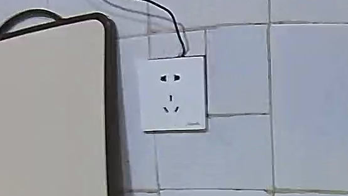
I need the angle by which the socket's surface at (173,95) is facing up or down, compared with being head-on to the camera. Down by 3°.
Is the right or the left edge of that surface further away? Left.
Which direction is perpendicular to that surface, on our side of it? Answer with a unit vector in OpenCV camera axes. (-0.34, 0.06, -0.94)
